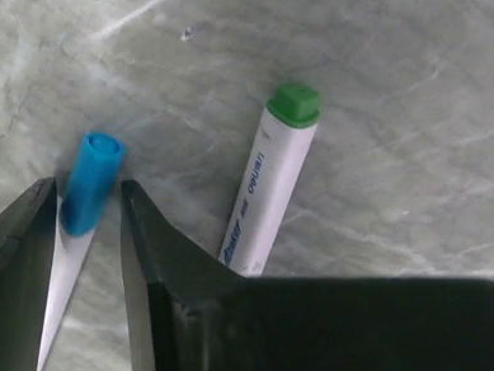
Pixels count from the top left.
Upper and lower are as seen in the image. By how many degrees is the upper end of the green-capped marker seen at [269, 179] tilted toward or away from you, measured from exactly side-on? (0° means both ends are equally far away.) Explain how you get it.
Ends: upper [299, 83]; lower [239, 273]
Axis, lower to upper (right, down, forward): (0.23, -0.80, -0.56)
Result: 34° toward me
